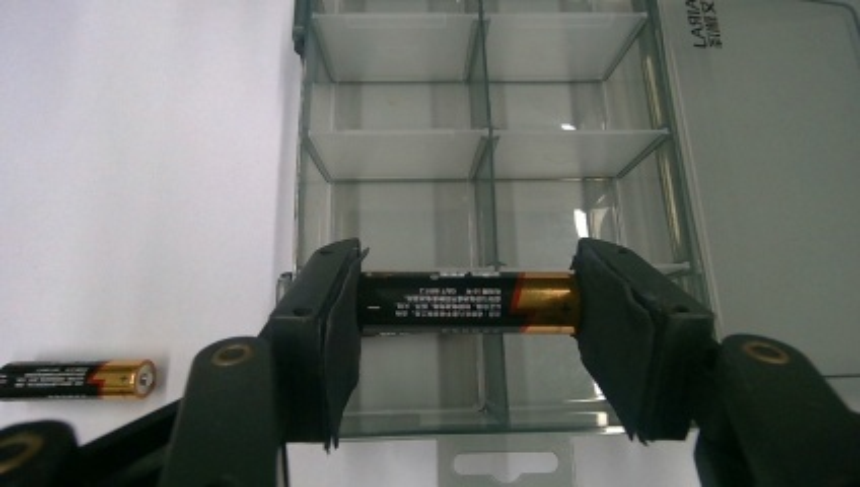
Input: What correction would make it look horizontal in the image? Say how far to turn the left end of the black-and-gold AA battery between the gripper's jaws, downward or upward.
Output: 0°.
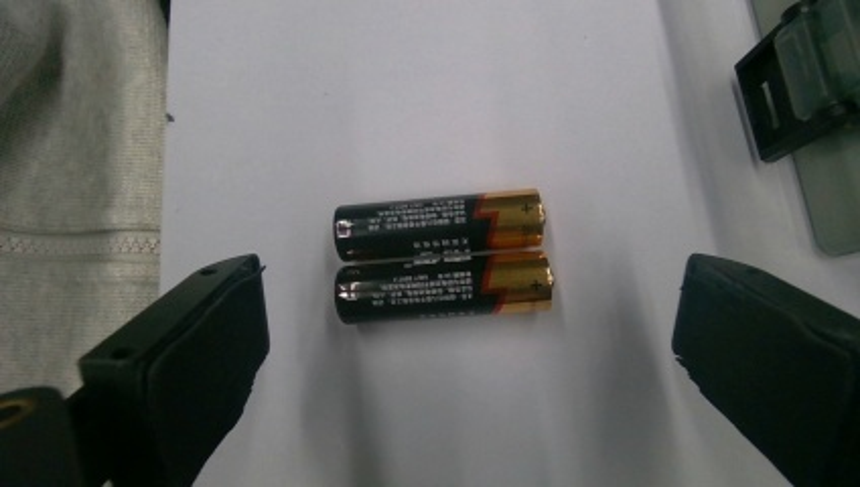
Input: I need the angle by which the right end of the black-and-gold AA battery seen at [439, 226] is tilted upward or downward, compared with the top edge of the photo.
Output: 4° up.
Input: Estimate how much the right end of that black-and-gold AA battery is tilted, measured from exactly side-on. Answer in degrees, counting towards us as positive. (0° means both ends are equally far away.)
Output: 2
